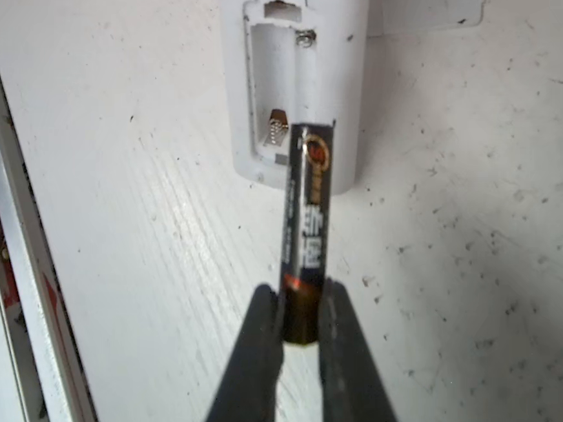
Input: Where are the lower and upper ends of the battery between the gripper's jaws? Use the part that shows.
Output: <298, 344> and <311, 124>
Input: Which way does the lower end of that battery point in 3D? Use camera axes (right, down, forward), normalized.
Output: [-0.07, 0.99, 0.10]
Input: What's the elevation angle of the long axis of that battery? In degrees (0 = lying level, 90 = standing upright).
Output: 10 degrees
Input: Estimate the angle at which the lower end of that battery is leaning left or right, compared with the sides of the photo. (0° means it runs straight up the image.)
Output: left by 3 degrees
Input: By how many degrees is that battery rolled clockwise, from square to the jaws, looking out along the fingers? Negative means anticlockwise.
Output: 5
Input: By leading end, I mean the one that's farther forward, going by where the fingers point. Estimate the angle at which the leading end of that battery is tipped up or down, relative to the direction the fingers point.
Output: up by 51 degrees
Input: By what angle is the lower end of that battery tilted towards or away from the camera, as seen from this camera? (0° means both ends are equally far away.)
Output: away by 8 degrees
